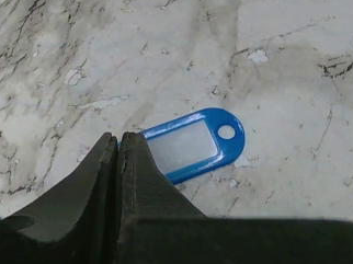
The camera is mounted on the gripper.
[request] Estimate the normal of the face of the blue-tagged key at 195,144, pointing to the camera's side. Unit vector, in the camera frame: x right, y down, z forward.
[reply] [-0.03, -0.39, -0.92]
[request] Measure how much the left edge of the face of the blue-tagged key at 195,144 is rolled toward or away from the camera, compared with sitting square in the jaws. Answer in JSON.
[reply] {"direction": "away", "degrees": 6}
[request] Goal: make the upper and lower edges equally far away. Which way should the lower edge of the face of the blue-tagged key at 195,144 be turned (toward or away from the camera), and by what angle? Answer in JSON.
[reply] {"turn": "away", "degrees": 22}
